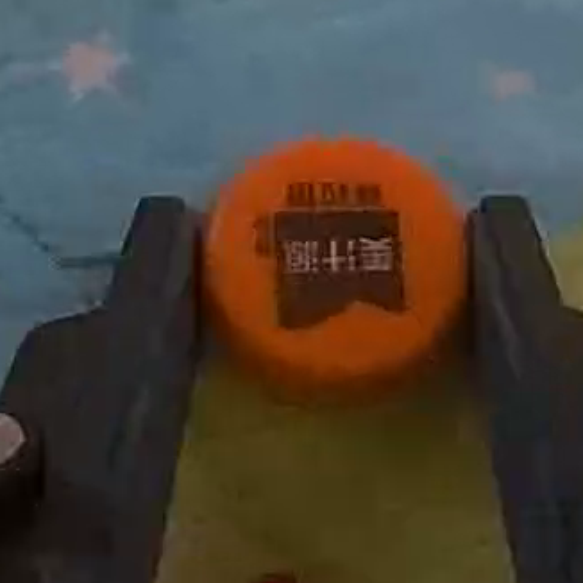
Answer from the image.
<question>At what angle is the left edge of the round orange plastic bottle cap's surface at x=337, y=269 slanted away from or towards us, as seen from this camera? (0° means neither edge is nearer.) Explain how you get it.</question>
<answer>Normal (right, down, forward): (0.03, -0.36, -0.93)
Result: 4° towards</answer>
